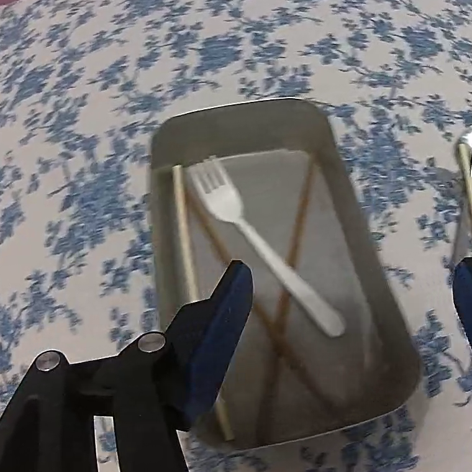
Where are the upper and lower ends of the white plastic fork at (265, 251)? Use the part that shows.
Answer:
(195, 164) and (341, 334)
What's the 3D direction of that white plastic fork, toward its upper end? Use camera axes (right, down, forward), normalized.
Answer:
x=-0.58, y=-0.71, z=0.41
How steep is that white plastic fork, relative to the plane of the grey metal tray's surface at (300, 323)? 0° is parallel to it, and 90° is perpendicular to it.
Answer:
1 degree
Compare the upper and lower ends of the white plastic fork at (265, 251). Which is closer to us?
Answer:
lower
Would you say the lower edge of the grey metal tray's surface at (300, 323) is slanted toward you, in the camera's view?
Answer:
yes
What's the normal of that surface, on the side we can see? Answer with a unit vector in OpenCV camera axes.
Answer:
x=-0.11, y=-0.44, z=-0.89
